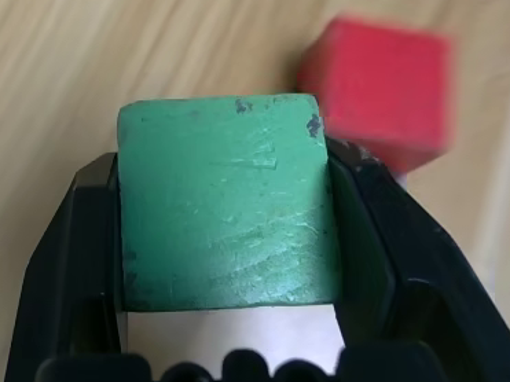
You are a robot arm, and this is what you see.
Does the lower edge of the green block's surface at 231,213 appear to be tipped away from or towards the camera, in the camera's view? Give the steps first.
Normal (right, down, forward): x=0.12, y=-0.20, z=-0.97
Result: towards
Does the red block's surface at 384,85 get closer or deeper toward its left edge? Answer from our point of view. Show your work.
Normal (right, down, forward): x=0.21, y=-0.18, z=-0.96
Result: closer
